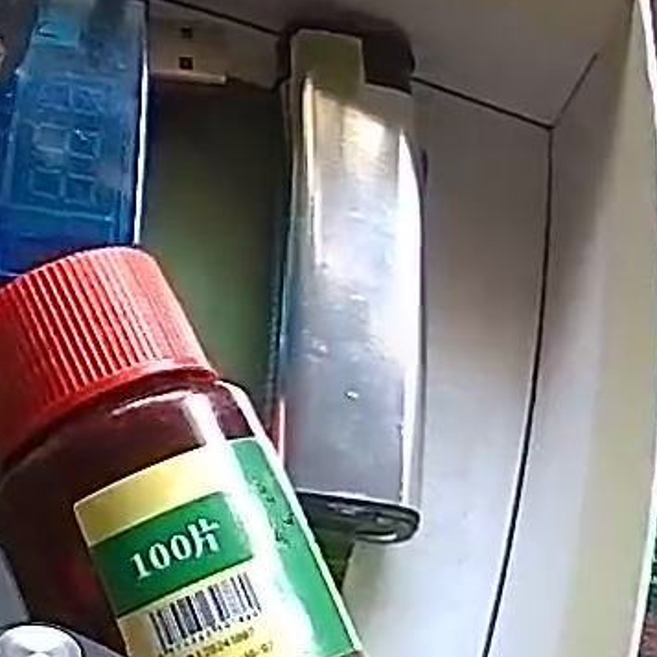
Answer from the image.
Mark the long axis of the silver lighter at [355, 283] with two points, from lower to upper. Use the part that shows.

[346, 541] and [342, 24]

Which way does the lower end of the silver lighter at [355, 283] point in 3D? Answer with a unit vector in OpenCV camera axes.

x=0.00, y=0.88, z=-0.48

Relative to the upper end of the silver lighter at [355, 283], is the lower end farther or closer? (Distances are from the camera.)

Closer

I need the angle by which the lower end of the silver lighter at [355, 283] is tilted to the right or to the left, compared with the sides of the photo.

0 degrees

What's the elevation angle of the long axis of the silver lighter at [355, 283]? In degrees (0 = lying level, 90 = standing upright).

1 degree

